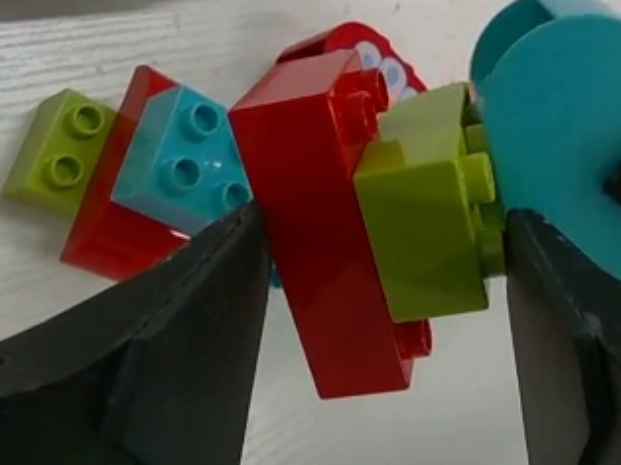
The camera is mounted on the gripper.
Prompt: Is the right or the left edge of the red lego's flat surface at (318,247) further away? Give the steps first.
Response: Normal (right, down, forward): x=-0.23, y=0.48, z=-0.85
Result: left

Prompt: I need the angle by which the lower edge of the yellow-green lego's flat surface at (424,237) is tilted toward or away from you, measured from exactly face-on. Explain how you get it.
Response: Normal (right, down, forward): x=-0.24, y=0.46, z=-0.85
Result: 28° away

